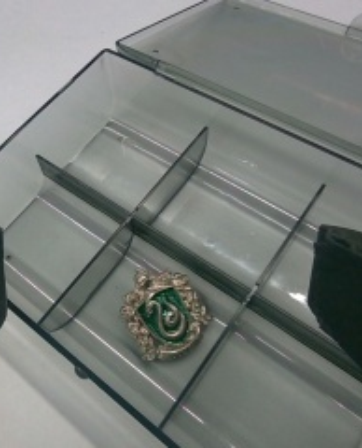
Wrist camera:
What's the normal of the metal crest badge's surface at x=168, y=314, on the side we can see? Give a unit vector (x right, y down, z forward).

x=0.28, y=-0.18, z=-0.94

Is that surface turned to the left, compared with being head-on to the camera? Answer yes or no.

No.

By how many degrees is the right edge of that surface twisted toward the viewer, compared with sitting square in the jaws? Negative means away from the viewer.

-7

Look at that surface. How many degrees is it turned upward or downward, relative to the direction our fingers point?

28° up.

